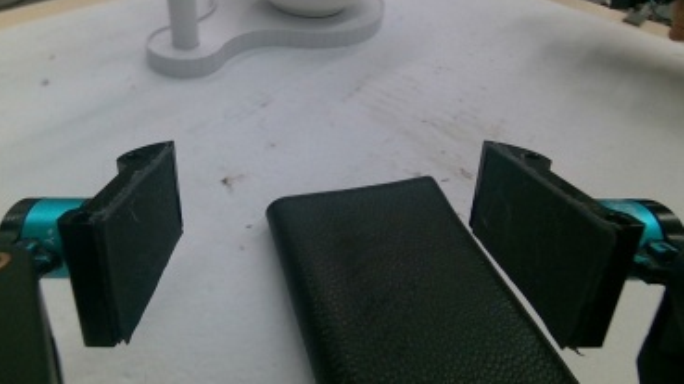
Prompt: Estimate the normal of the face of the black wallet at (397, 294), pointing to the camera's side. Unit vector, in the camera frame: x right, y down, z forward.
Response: [0.18, -0.67, -0.72]

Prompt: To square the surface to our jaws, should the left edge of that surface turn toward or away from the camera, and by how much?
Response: turn it 5 degrees away from the camera

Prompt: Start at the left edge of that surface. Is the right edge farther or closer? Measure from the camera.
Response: farther

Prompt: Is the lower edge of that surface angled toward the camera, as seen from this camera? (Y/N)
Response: Y

